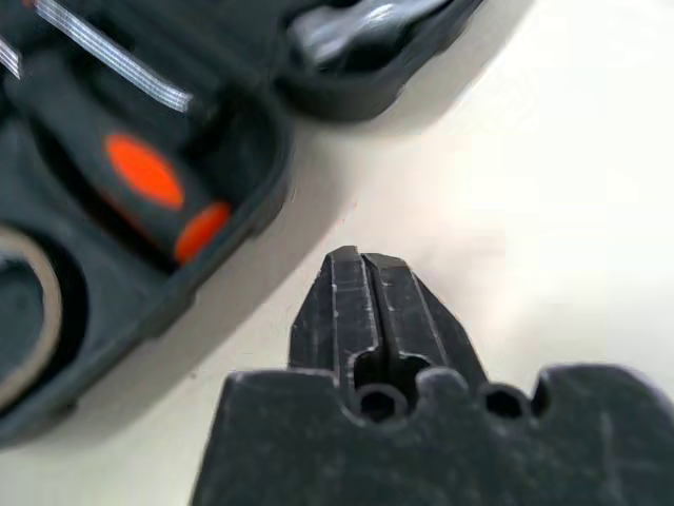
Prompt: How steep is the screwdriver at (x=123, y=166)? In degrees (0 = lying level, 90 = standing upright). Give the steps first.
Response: Ends: right (x=208, y=243); left (x=15, y=68)
Axis, left to right (right, down, forward): (0.75, 0.63, -0.19)
Up: (0.01, -0.32, -0.95)
Result: 0 degrees

